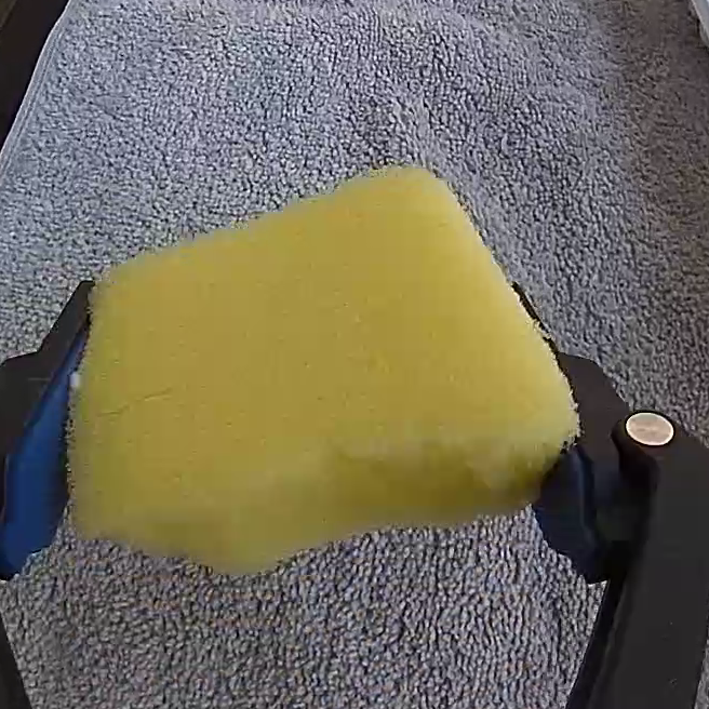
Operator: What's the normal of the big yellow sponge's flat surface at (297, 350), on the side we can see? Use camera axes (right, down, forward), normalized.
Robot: [-0.11, -0.56, -0.82]
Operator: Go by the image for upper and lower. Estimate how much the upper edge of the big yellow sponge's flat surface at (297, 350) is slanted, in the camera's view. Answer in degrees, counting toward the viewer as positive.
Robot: -35
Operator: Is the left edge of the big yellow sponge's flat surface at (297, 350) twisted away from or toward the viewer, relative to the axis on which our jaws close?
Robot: away
